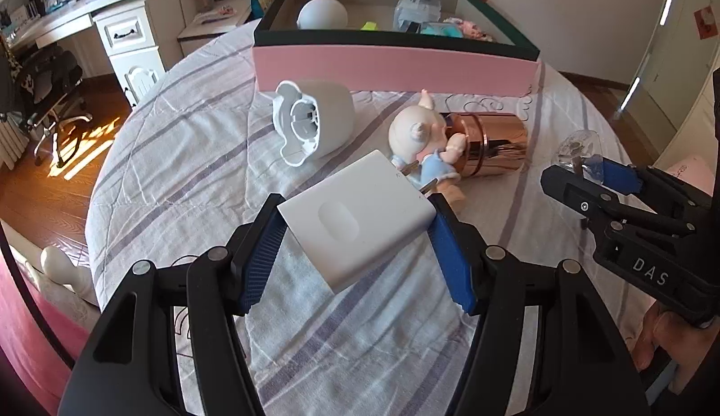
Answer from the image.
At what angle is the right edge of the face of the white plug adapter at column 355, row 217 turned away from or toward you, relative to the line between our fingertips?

2 deg away from me.

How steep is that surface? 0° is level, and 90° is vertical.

5 deg.

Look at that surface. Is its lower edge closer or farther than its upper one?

Closer.

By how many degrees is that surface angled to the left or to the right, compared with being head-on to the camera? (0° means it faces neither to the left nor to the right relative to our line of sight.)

3 deg to the right.

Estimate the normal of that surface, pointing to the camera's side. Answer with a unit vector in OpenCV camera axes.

x=0.07, y=-0.42, z=-0.90

